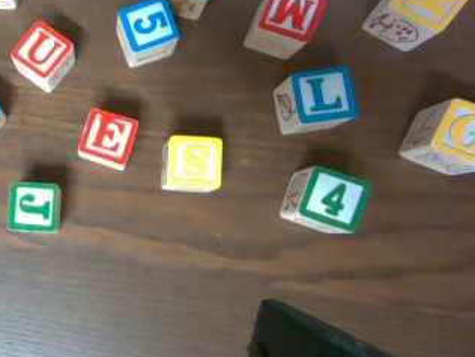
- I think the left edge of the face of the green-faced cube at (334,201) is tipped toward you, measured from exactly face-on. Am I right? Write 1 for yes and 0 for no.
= 1
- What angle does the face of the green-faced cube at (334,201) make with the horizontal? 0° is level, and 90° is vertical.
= 1°
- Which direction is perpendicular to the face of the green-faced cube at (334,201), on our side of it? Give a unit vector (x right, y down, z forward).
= x=0.24, y=-0.10, z=-0.97
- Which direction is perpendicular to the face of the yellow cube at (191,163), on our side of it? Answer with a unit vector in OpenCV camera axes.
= x=0.22, y=-0.07, z=-0.97
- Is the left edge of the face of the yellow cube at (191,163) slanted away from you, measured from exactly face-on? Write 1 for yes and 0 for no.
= 0
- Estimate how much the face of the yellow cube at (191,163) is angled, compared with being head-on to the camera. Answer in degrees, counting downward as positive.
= -6
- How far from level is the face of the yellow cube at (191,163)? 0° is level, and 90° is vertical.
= 3°
